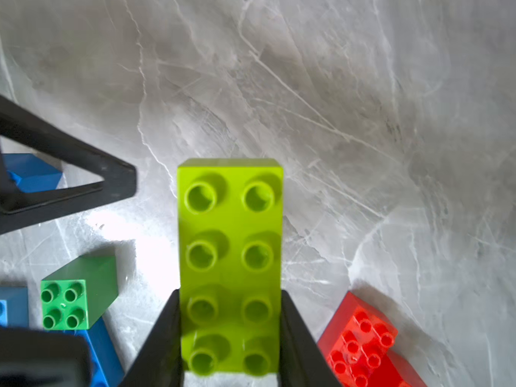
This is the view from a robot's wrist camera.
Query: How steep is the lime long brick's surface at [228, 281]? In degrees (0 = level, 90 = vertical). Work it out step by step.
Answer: Normal (right, down, forward): [0.06, 0.21, -0.97]
Up: [0.05, 0.15, -0.99]
Result: 4 degrees
